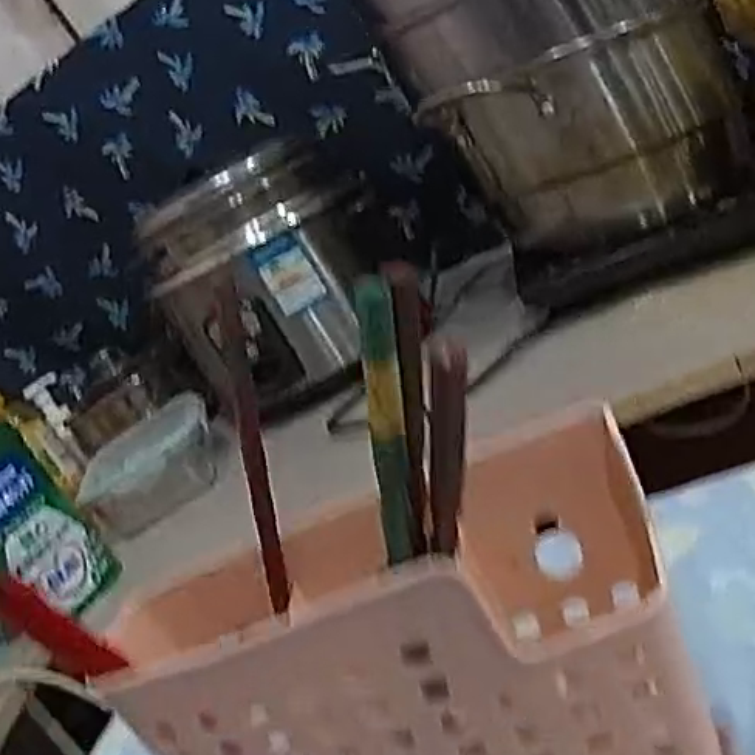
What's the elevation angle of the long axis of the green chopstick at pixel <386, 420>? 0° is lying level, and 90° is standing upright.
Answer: 66 degrees.
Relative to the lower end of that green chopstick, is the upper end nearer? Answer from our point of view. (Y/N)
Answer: Y
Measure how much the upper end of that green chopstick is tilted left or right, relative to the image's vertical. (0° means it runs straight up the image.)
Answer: 6 degrees left.
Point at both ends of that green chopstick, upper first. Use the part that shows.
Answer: <371, 276> and <401, 565>
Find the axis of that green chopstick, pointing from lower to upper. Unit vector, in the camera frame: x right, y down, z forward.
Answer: [-0.09, -0.92, -0.38]
